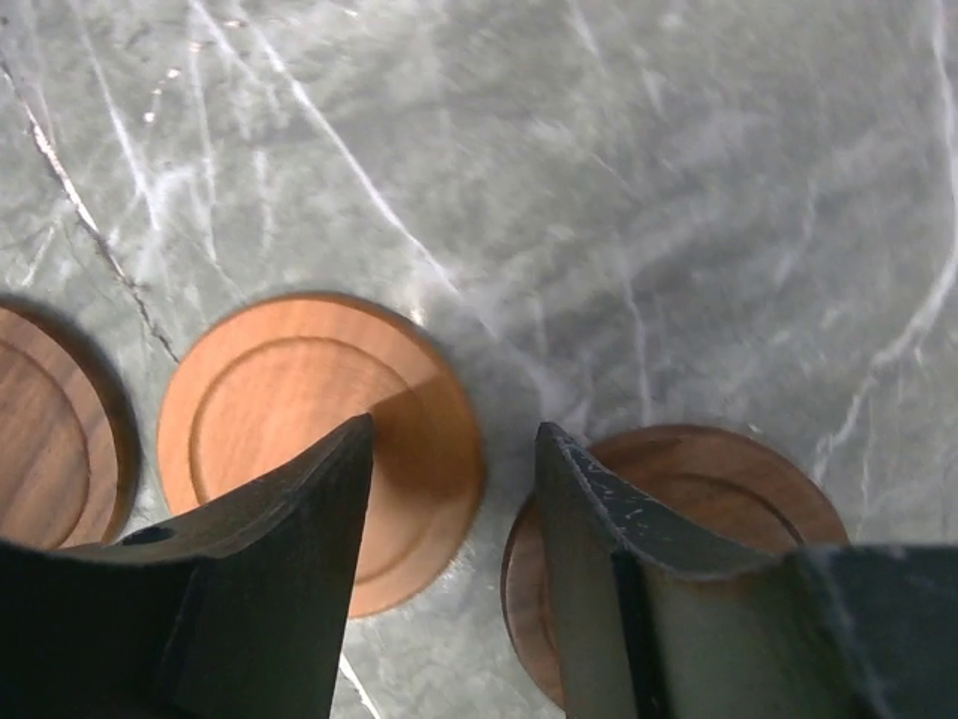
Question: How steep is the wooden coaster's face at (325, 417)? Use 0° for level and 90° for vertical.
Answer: 1 deg.

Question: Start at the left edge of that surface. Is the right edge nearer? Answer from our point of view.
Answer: Yes.

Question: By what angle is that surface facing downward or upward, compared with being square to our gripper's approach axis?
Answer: 43 deg up.

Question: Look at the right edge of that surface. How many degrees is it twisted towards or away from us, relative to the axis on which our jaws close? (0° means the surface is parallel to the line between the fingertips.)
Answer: 5 deg towards.

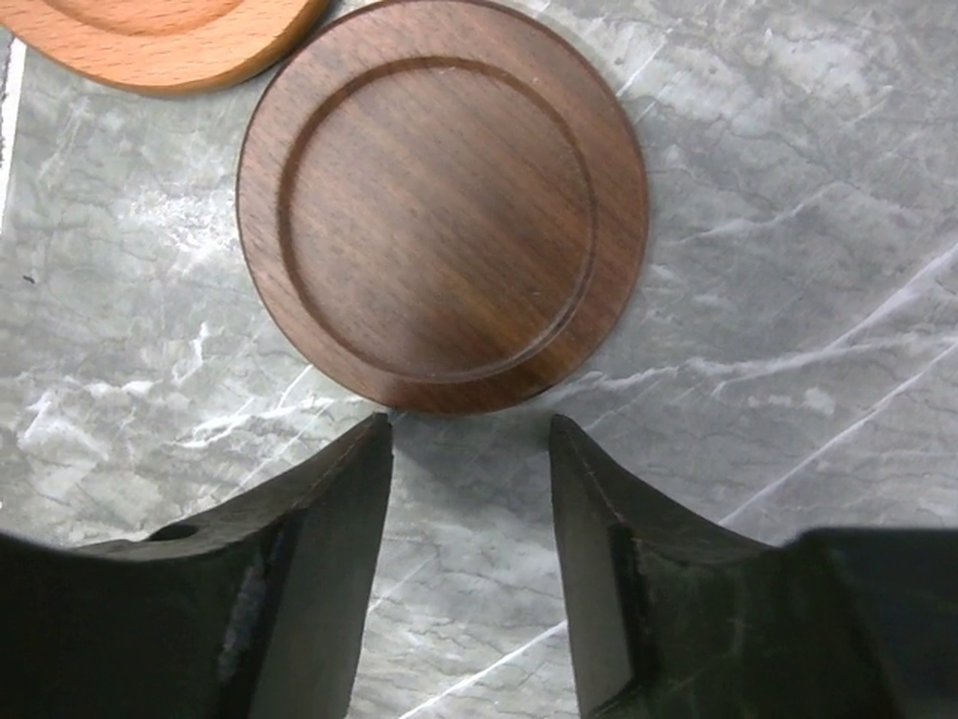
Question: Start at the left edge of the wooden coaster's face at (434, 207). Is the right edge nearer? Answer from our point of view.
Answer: Yes.

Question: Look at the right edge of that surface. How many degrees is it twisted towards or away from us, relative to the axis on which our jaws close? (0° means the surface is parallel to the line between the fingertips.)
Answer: 3 deg towards.

